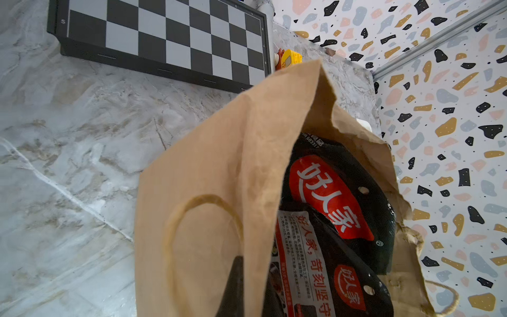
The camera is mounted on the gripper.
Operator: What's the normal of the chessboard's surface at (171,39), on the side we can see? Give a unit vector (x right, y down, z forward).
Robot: [0.50, -0.17, -0.85]
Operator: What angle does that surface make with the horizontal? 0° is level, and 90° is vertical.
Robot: 1°
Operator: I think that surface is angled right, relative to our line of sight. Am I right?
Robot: yes
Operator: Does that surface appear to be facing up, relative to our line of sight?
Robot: yes
